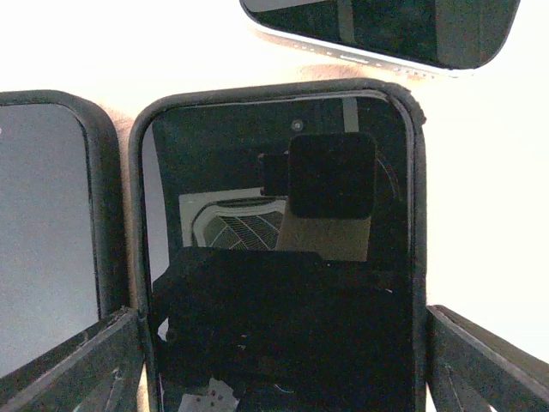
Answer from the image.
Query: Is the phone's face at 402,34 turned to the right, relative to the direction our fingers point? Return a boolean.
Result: false
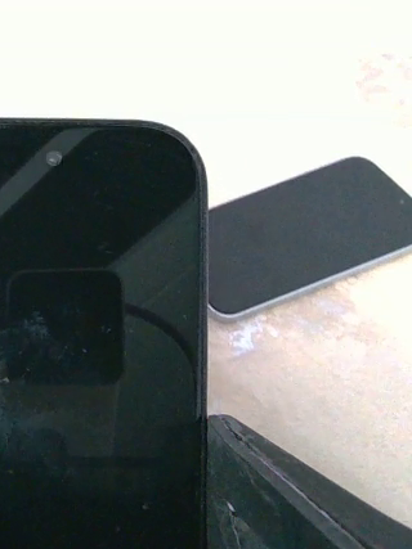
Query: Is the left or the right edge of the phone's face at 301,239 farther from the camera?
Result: the right edge
